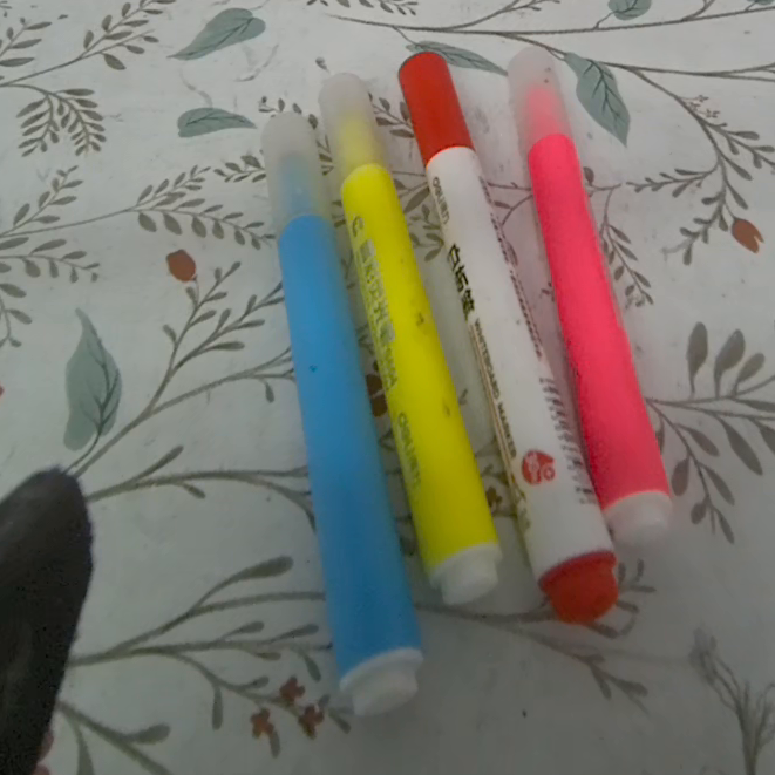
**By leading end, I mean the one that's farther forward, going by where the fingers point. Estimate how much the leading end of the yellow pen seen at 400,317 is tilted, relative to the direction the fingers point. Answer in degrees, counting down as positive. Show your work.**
Ends: upper 337,75; lower 473,599
Axis, lower to upper (right, down, forward): [-0.24, -0.87, 0.44]
Fingers: [0.07, -0.74, 0.67]
Result: -17

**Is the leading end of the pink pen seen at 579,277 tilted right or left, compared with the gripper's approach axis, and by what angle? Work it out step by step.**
Ends: upper 523,50; lower 645,542
Axis, lower to upper (right, down, forward): [-0.06, -0.89, 0.46]
Fingers: [0.07, -0.74, 0.67]
Result: Left by 7 degrees

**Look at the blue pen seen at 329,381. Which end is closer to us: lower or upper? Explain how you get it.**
Ends: lower 387,710; upper 281,113
Axis, upper to lower (right, down, forward): [0.24, 0.85, -0.47]
Result: The lower end

